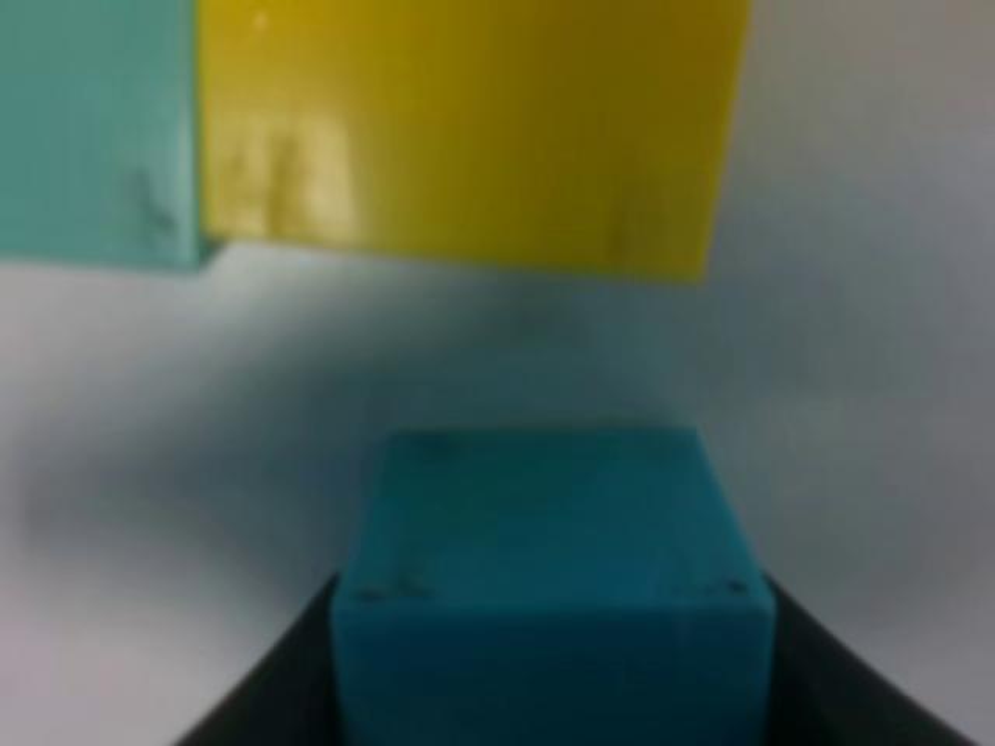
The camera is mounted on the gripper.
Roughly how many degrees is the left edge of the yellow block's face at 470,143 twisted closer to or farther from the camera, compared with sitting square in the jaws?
1° farther.
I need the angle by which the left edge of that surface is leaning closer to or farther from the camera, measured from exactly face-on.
2° farther.
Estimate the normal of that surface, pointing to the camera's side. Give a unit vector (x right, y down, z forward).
(0.00, 0.26, -0.97)
